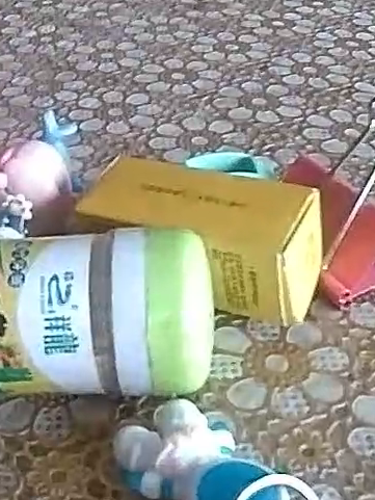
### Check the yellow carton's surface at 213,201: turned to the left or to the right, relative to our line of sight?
Left

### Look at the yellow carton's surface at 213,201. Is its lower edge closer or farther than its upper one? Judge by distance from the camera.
Closer

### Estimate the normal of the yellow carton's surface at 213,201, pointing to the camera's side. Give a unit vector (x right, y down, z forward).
[-0.16, -0.71, -0.68]

